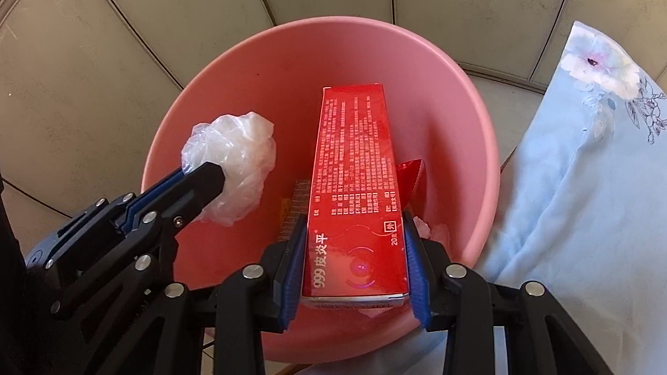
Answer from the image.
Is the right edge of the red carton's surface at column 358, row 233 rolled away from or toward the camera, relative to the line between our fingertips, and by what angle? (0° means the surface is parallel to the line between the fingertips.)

Toward by 7°

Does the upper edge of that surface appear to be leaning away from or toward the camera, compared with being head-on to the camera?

Away

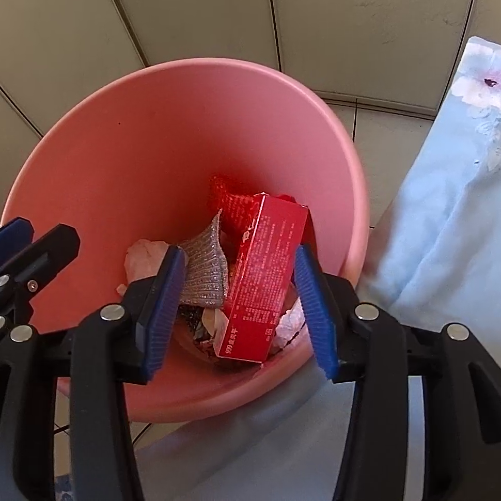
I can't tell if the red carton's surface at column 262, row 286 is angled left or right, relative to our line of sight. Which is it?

Right

